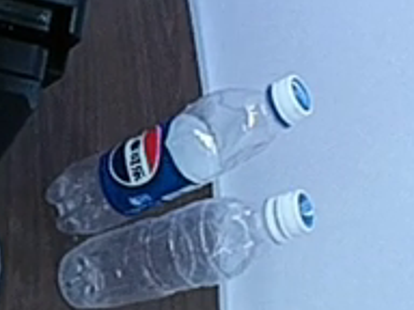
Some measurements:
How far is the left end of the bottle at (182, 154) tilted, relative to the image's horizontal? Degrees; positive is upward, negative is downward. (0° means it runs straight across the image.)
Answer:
-25
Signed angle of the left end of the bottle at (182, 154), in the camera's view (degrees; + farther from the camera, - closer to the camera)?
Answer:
27
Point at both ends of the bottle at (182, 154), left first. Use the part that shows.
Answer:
(52, 212) and (309, 90)
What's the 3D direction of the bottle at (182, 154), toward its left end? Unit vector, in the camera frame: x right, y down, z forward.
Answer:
[-0.83, 0.37, 0.42]
